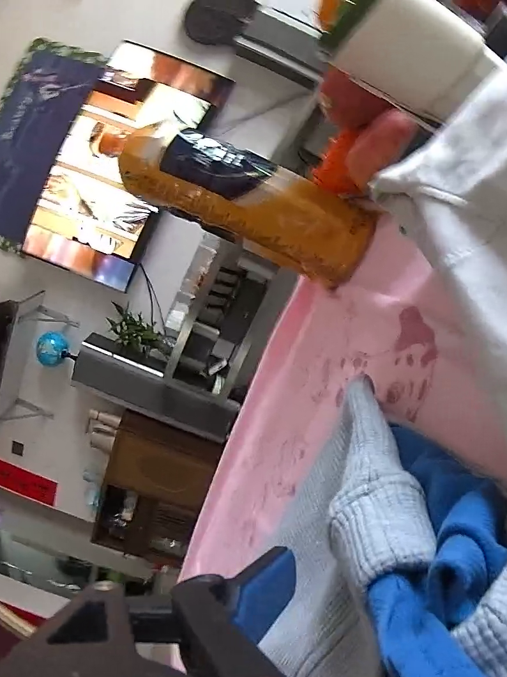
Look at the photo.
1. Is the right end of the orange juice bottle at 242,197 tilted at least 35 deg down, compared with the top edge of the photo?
No
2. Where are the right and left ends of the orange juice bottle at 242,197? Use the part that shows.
362,256 and 121,146
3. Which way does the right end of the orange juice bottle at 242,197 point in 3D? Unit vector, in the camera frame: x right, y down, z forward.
x=0.91, y=0.39, z=0.13
